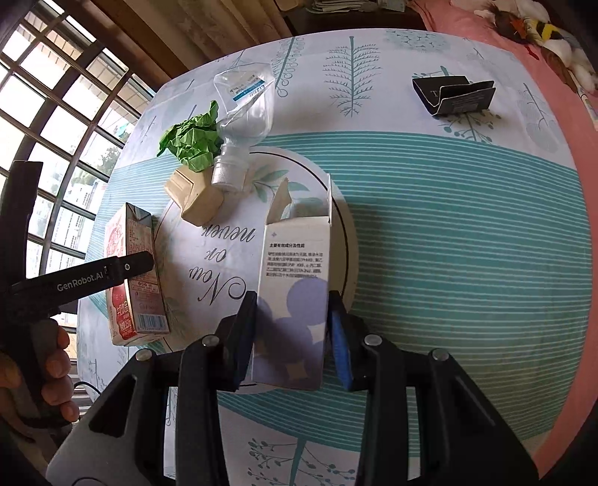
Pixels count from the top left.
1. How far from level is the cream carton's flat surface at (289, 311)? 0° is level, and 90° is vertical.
7 degrees
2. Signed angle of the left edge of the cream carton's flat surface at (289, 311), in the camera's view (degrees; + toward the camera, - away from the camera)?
-15
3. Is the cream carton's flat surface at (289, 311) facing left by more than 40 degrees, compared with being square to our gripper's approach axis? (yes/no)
no
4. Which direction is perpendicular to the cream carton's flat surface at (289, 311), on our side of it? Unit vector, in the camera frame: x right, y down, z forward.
(-0.21, -0.27, -0.94)
